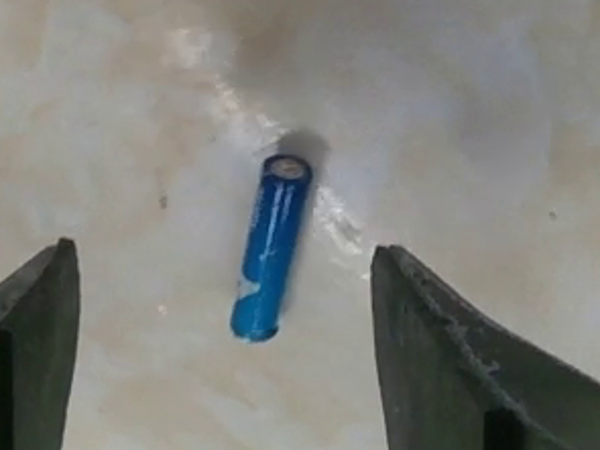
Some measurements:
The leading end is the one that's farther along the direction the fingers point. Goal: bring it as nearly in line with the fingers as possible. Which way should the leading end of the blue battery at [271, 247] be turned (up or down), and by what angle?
turn it 64° down

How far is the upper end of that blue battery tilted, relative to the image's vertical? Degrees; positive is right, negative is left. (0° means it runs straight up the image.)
13

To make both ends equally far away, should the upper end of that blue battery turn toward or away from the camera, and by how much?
turn it 30° away from the camera

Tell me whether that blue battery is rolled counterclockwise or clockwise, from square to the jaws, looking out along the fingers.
clockwise

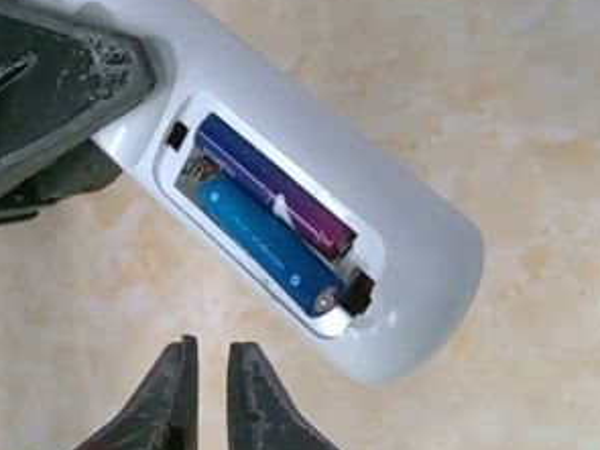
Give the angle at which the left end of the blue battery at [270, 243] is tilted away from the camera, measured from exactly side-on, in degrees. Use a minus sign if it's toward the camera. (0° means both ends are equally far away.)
22

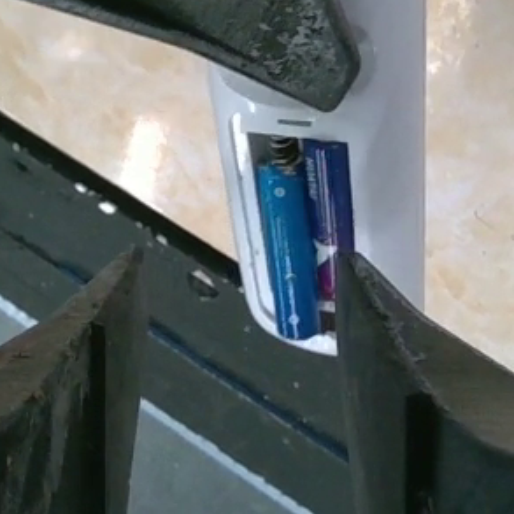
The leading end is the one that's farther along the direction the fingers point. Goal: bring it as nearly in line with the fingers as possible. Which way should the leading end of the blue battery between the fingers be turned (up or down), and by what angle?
turn it 67° down

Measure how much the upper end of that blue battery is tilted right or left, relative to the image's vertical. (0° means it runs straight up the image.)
6° left

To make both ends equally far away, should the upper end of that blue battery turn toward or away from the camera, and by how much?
turn it 34° away from the camera

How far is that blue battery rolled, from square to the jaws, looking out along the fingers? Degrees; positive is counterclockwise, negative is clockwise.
7

